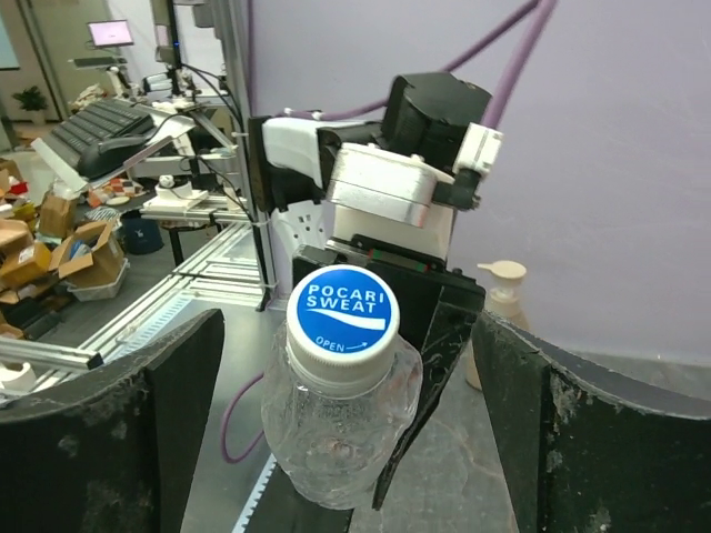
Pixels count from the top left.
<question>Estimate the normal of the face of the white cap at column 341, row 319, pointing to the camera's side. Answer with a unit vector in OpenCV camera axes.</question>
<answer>(0.04, -0.52, -0.85)</answer>
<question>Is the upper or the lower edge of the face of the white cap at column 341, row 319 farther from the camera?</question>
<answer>Upper.</answer>
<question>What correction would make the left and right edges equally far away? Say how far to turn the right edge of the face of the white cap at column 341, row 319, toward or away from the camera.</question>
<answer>Turn it toward the camera by 1°.</answer>
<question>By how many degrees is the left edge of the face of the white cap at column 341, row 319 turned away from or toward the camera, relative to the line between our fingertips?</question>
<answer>Toward by 2°.</answer>
